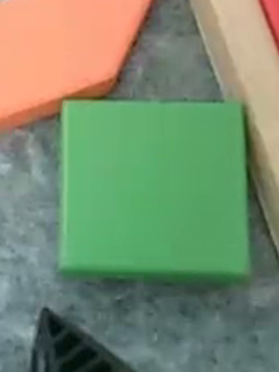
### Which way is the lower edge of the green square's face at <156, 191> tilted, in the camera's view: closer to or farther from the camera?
Closer to the camera

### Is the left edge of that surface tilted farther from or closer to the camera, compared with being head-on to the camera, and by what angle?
Closer to the camera by 14°

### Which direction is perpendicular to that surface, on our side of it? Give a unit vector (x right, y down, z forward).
[0.20, -0.32, -0.92]

